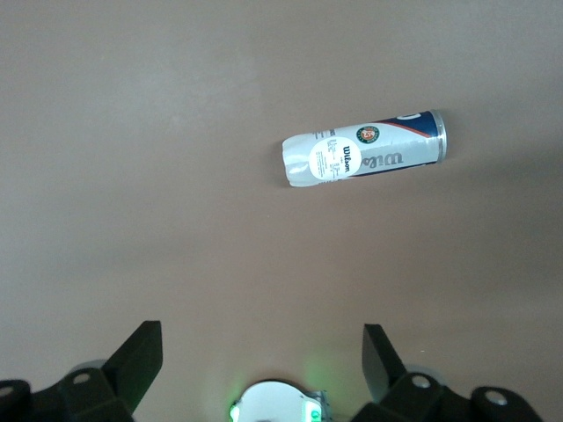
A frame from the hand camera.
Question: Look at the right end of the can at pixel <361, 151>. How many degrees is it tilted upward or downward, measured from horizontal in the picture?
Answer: Up by 13°

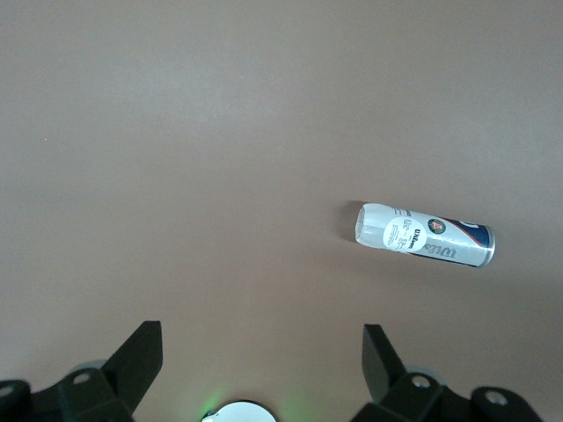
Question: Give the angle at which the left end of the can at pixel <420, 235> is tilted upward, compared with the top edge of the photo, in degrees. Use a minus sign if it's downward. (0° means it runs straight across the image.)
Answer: 12

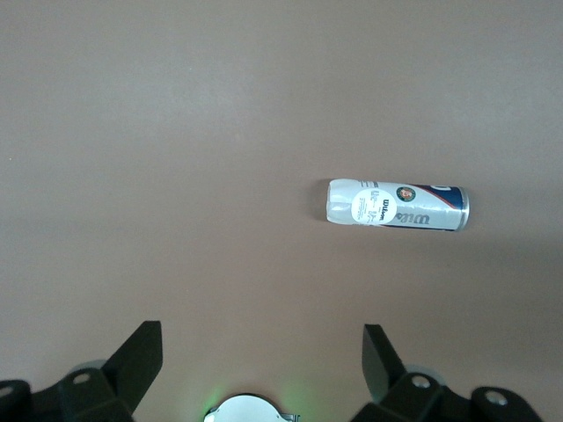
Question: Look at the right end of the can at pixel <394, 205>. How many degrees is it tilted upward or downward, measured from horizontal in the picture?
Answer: Down by 3°

